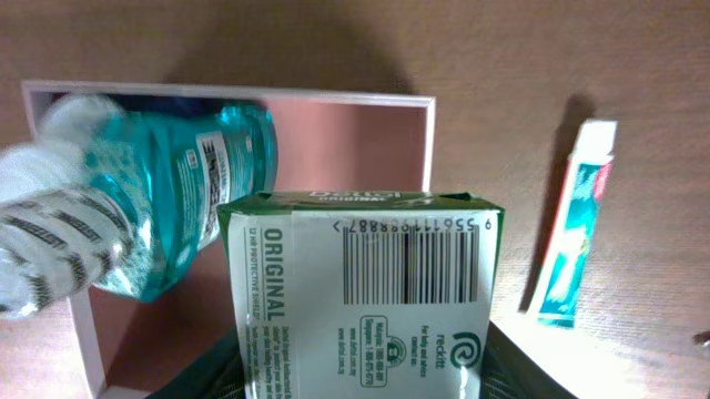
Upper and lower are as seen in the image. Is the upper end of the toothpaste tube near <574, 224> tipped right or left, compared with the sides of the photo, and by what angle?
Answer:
14° right
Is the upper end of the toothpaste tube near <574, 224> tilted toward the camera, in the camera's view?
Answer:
yes
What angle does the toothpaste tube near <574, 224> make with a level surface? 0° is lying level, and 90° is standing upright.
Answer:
5°
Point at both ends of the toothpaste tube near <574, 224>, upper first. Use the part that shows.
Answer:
<600, 120> and <549, 325>
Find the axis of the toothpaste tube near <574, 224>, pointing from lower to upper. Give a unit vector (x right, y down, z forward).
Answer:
x=0.02, y=-0.94, z=-0.35
